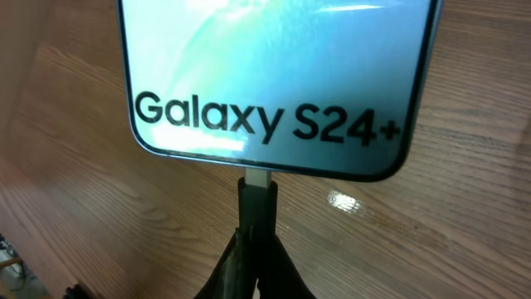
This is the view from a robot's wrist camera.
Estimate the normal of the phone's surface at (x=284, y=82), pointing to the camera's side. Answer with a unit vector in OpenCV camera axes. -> (-0.18, 0.28, -0.94)
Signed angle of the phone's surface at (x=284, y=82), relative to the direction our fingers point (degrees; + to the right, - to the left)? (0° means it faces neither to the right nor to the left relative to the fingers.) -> -11
